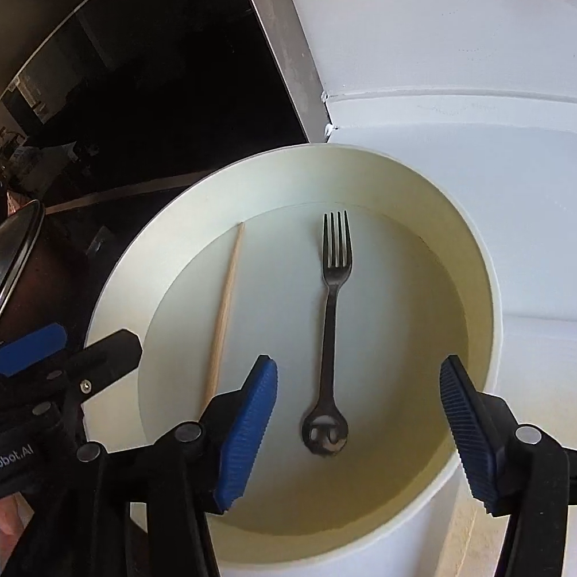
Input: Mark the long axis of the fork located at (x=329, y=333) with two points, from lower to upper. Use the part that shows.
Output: (x=320, y=455) and (x=340, y=210)
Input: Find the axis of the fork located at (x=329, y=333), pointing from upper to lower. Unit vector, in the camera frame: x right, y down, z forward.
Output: (-0.14, 0.88, -0.46)
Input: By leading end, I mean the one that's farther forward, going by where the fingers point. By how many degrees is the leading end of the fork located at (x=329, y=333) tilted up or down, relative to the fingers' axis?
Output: 45 degrees up
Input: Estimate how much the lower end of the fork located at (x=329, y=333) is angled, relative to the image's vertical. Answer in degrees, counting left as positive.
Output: 5
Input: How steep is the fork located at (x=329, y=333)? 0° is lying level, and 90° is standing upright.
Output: 4 degrees
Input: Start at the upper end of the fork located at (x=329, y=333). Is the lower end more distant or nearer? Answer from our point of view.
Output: nearer
